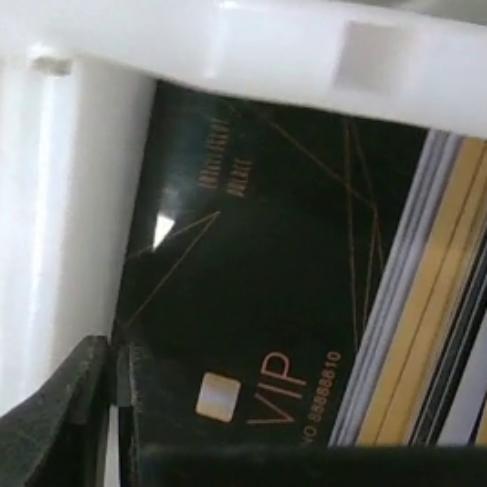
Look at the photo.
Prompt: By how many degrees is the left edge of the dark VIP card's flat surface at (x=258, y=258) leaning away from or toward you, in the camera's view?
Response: toward by 1 degree

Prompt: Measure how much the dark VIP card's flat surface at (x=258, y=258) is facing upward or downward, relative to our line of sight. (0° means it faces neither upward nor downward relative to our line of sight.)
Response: down by 13 degrees

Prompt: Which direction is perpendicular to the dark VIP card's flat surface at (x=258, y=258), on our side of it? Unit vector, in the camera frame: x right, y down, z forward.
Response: [0.00, 0.20, -0.98]

